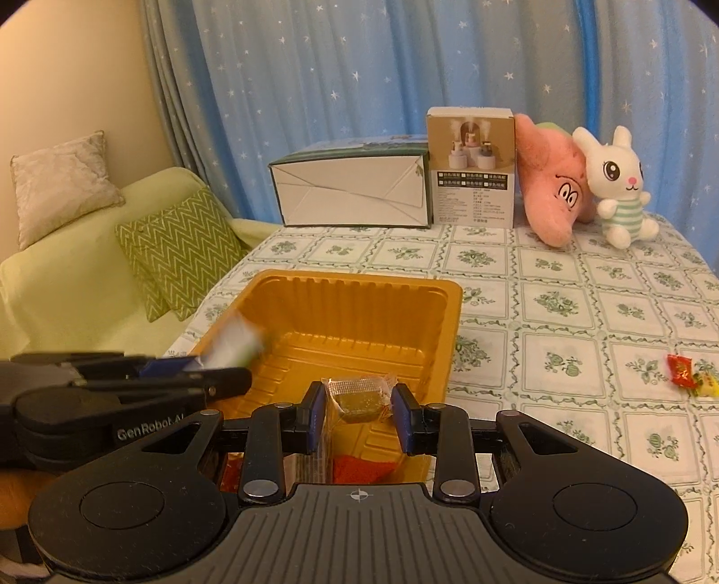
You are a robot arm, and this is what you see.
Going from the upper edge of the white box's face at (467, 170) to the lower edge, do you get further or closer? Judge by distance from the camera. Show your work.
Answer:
Normal (right, down, forward): (-0.33, 0.56, -0.76)
Result: further
